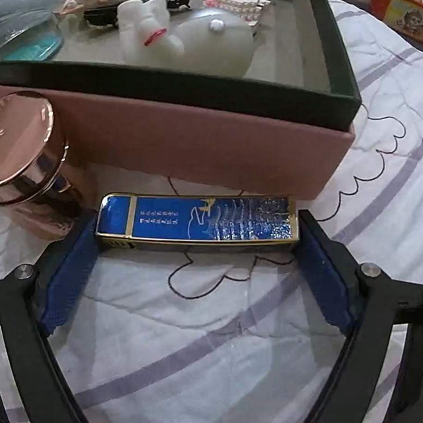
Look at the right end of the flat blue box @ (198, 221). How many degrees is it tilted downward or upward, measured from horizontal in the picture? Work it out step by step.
Ends: right (300, 218); left (96, 217)
Result: 0 degrees
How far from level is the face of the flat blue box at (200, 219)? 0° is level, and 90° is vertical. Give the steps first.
Normal (right, down, forward): [-0.01, -0.36, -0.93]
Up: [0.01, -0.39, -0.92]
Result: 2 degrees
